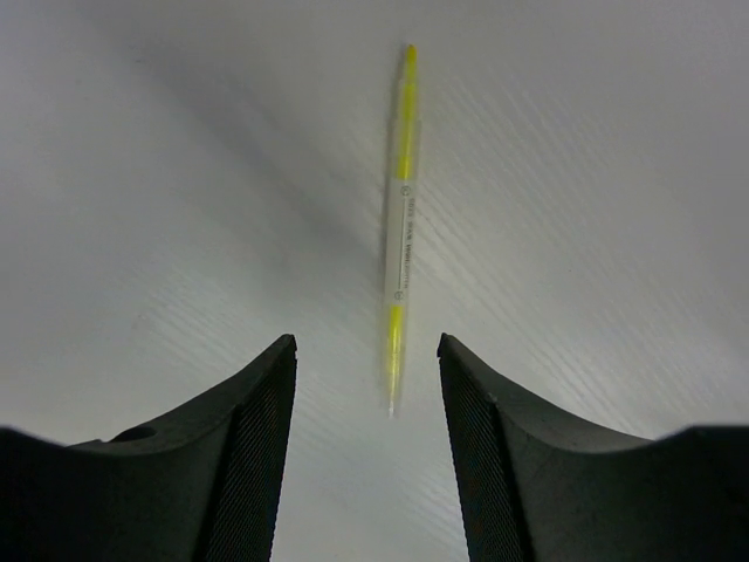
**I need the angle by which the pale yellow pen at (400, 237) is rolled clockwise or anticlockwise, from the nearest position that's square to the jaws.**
Clockwise by 3 degrees.

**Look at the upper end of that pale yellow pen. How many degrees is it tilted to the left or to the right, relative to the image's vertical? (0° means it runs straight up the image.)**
Right by 3 degrees.

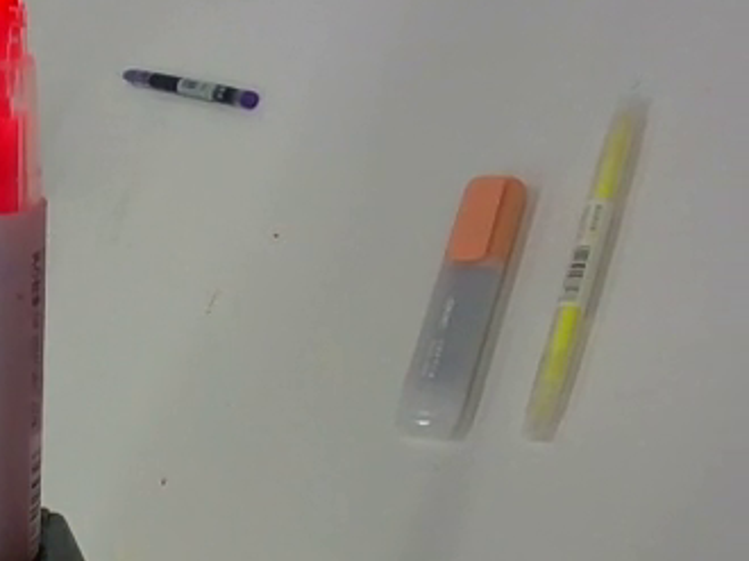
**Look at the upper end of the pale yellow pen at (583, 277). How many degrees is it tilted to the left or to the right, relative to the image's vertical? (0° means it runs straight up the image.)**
Right by 15 degrees.

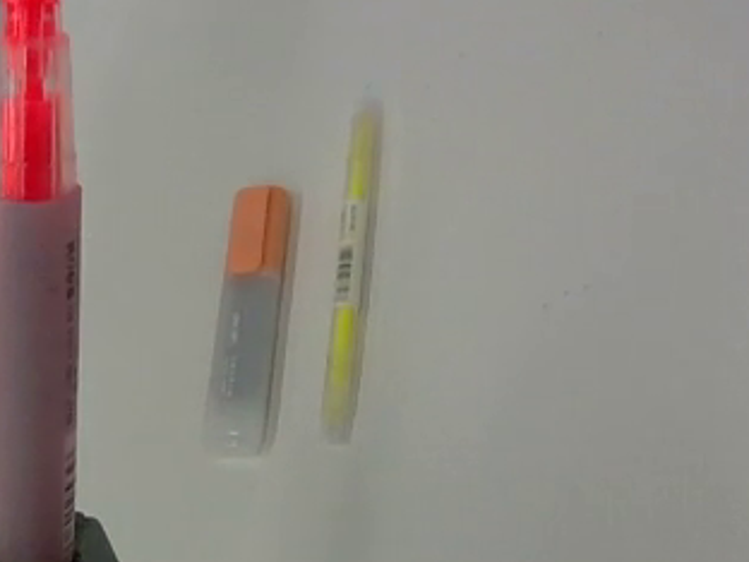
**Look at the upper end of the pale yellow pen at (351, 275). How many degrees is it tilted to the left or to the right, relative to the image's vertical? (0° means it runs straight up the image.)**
Right by 5 degrees.

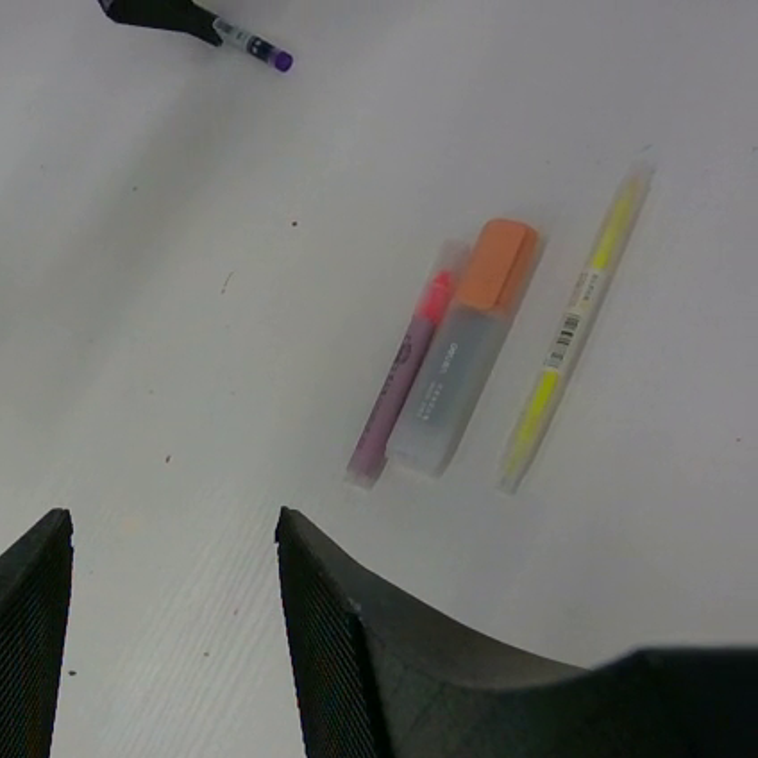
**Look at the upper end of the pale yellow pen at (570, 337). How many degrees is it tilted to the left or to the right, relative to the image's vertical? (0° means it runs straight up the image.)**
Right by 23 degrees.

